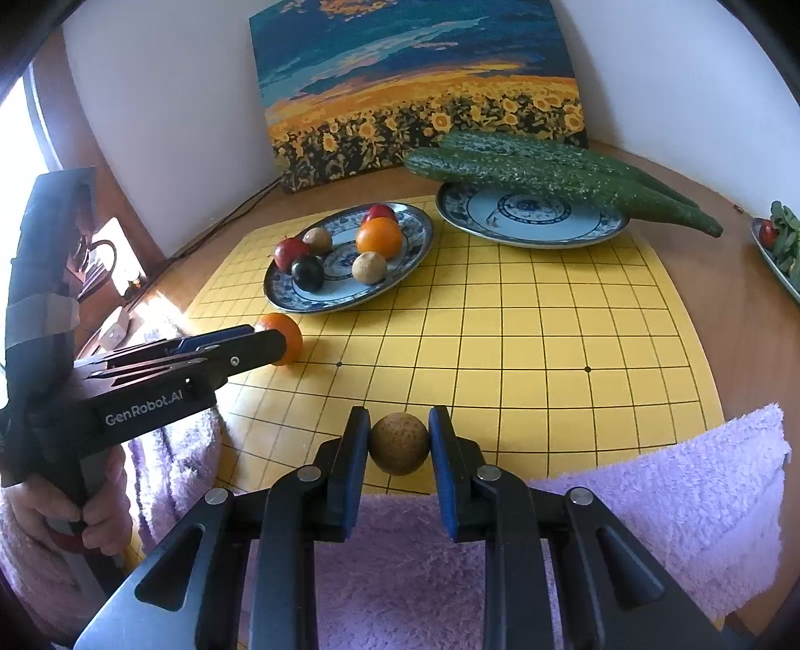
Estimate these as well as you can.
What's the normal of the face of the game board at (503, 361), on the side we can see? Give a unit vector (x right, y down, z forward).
(-0.24, -0.66, -0.71)
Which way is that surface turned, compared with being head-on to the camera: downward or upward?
Up.
